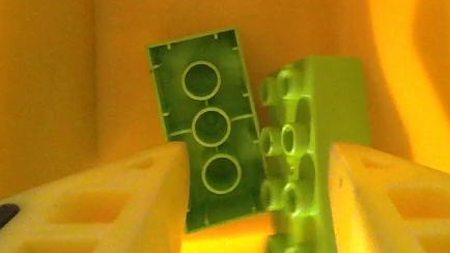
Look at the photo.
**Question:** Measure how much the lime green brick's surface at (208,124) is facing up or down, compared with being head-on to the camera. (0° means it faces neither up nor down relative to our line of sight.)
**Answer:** 10 degrees down.

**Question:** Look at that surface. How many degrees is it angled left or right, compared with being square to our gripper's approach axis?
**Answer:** 7 degrees right.

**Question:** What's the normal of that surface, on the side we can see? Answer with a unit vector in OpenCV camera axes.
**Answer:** (0.04, 0.18, -0.98)

